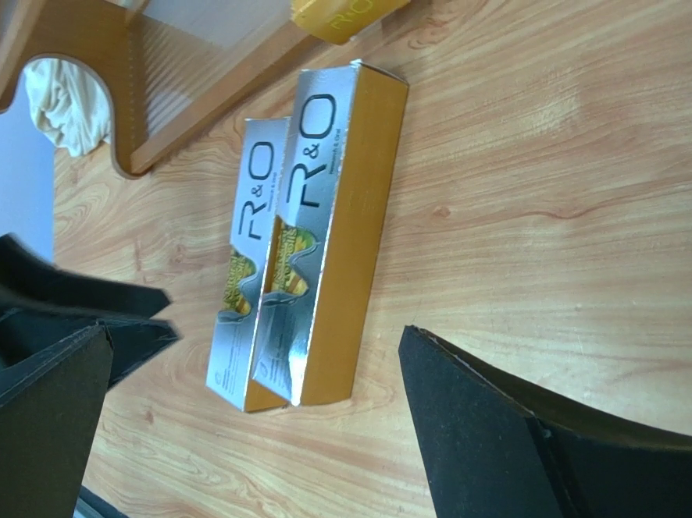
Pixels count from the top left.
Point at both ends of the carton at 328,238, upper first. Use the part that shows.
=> 352,60 and 305,406
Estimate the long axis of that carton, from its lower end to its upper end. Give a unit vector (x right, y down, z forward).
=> [0.13, -0.99, -0.09]
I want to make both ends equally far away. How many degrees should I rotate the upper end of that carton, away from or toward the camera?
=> Turn it 4° away from the camera
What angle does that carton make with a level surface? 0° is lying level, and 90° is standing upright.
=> 2°
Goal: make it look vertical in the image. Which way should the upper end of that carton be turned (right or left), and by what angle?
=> Turn it 8° left
